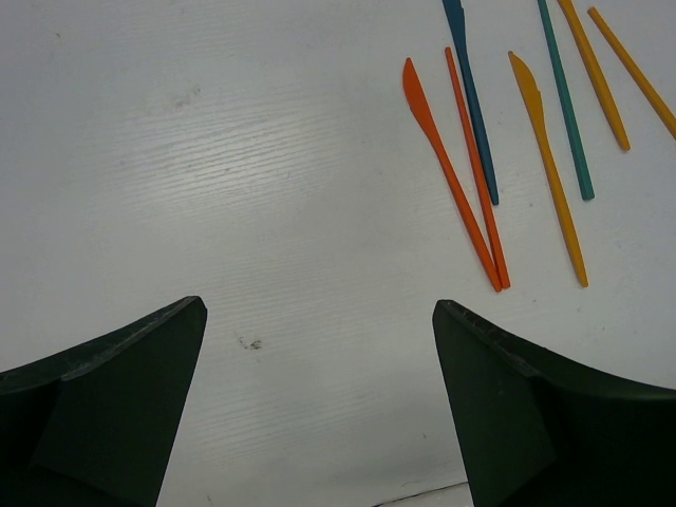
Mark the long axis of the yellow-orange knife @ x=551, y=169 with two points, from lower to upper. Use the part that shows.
x=583, y=287 and x=517, y=48

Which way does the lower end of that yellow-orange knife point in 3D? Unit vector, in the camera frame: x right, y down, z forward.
x=0.26, y=0.97, z=-0.03

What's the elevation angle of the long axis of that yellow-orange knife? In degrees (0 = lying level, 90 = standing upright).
1°

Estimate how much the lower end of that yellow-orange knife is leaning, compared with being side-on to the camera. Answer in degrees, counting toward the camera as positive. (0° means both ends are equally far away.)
5

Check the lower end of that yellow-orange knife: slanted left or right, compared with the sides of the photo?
right

